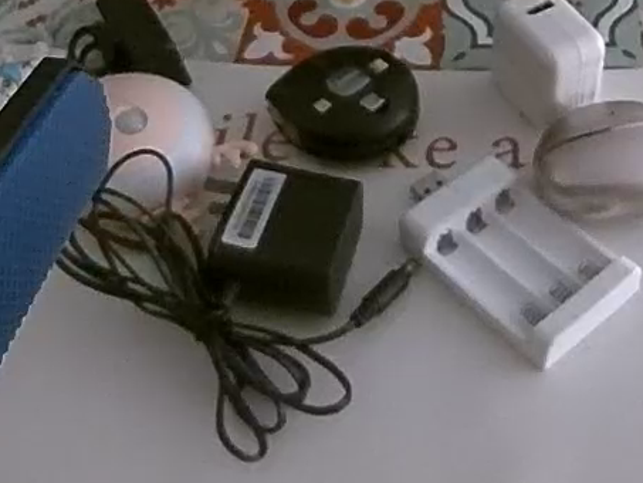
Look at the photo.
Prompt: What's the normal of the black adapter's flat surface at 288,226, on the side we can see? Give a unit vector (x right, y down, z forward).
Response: (0.01, -0.64, -0.76)

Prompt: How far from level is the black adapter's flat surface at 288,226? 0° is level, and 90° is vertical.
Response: 10 degrees

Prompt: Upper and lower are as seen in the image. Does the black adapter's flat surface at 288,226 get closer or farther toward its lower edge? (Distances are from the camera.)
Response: Closer

